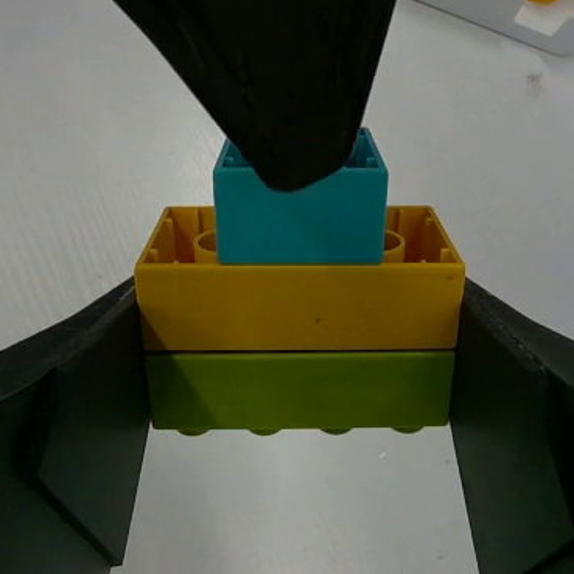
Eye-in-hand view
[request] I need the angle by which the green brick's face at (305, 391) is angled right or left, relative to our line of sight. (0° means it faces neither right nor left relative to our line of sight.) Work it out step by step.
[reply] Normal (right, down, forward): (0.01, 0.51, -0.86)
Result: right by 2°
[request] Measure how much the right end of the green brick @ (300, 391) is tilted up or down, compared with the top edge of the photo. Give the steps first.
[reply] Ends: right (456, 391); left (144, 391)
Result: 0°
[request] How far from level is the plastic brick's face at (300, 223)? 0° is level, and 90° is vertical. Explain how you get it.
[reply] Normal (right, down, forward): (0.01, 0.50, -0.87)
Up: (0.16, -0.28, -0.95)
Result: 47°
